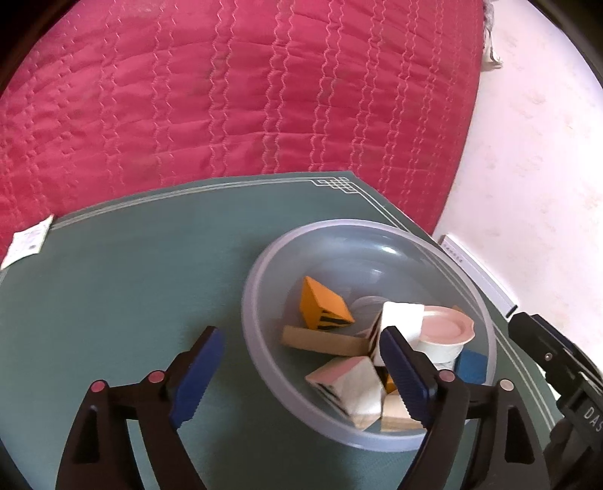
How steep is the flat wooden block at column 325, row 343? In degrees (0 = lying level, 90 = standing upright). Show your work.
Ends: right column 369, row 349; left column 281, row 334
Axis, left to right (right, down, forward): [0.98, 0.18, -0.07]
Up: [0.12, -0.78, -0.62]
Result: 1 degree

